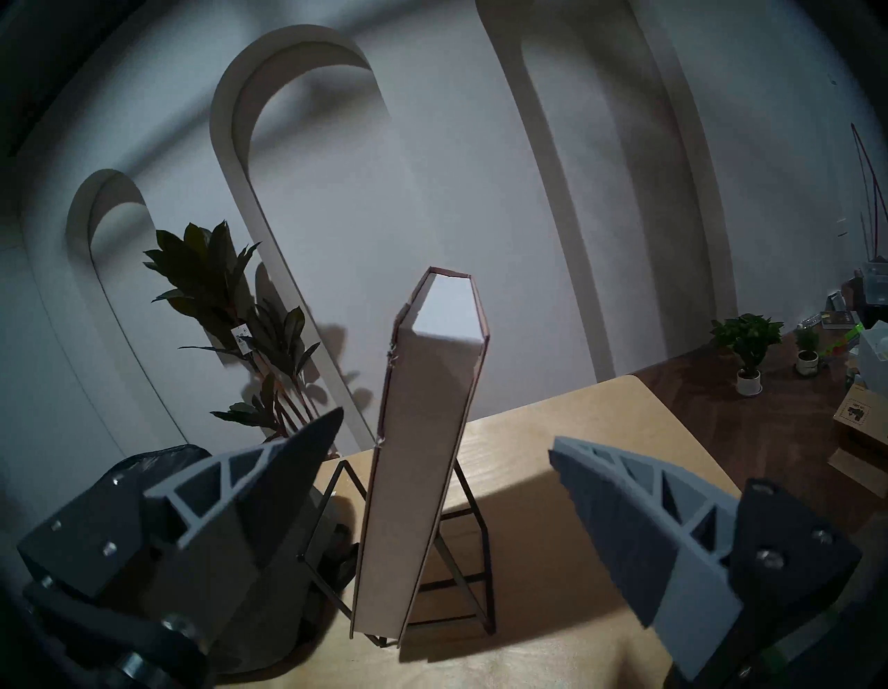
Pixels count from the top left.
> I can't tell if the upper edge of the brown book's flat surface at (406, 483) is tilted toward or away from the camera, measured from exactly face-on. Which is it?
Toward
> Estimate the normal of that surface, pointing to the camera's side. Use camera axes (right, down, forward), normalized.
[0.01, 0.36, -0.93]
